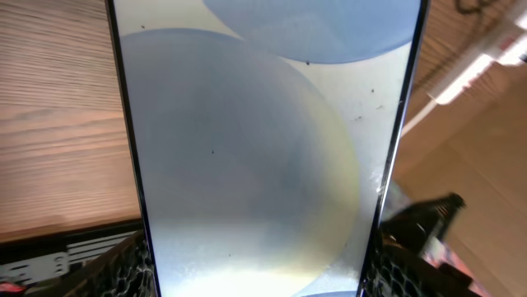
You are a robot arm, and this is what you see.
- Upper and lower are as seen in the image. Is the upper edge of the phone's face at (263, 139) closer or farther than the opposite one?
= Closer.
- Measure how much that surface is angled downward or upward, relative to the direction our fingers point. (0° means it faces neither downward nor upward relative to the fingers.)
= Up by 4 deg.
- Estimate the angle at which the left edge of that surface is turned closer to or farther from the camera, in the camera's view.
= Closer by 2 deg.
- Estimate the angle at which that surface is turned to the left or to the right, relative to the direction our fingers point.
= Right by 2 deg.
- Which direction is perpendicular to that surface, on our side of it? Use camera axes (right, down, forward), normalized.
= [0.03, 0.37, -0.93]
